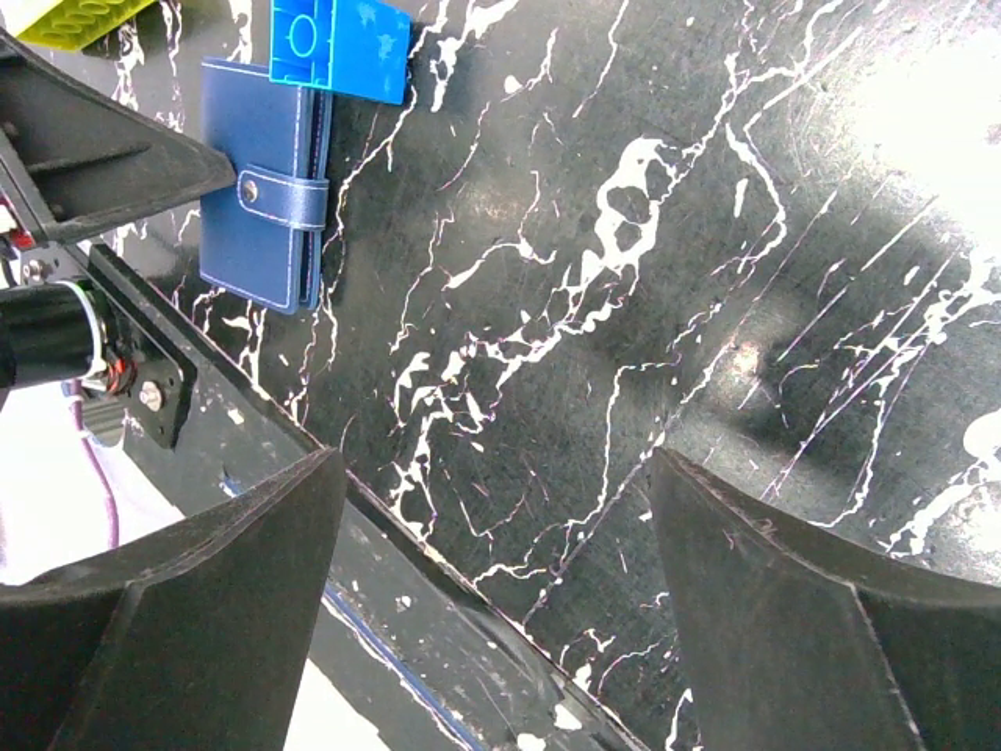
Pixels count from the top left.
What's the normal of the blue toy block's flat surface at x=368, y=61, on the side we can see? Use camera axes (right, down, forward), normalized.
(0.84, 0.27, -0.47)
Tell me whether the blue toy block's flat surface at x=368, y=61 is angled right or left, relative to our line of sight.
Right
